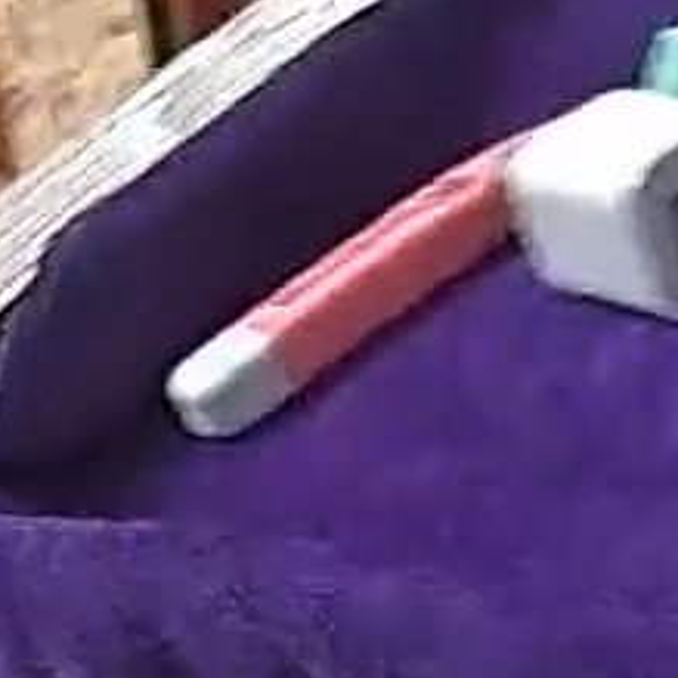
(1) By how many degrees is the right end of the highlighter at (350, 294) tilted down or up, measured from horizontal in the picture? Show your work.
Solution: Ends: right (524, 172); left (182, 424)
Result: 36 degrees up
